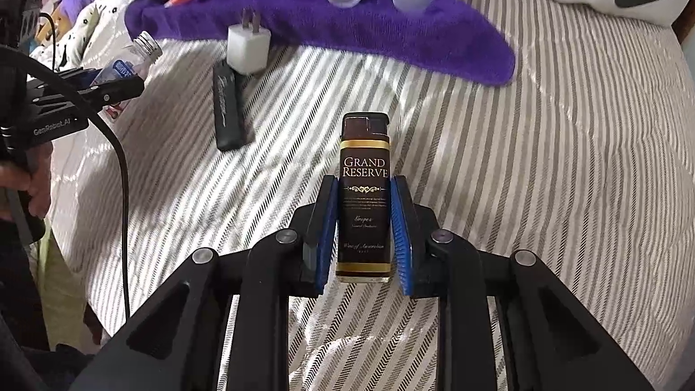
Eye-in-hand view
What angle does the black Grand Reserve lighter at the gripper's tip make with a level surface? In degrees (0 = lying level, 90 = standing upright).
1 degree
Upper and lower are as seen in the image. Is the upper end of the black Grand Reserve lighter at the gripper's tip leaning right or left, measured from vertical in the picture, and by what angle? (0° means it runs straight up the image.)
0 degrees
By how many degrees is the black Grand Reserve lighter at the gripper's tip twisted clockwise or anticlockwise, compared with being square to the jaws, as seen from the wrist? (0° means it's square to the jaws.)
clockwise by 1 degree
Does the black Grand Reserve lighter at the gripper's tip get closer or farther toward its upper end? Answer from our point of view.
farther
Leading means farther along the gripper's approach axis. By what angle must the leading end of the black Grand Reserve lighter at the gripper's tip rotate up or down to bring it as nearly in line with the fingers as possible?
turn it down by 47 degrees
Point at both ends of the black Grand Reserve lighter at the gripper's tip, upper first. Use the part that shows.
x=365, y=112 and x=364, y=282
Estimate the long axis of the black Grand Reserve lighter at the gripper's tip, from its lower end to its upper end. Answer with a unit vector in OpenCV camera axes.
x=0.03, y=-0.98, z=0.18
